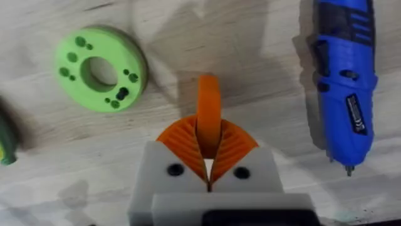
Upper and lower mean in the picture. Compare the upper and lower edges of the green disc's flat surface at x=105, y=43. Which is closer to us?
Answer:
The upper edge.
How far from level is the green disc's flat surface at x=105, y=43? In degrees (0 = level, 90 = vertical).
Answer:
0 deg.
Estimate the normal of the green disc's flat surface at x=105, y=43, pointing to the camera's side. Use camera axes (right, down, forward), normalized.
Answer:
x=-0.02, y=0.47, z=-0.88
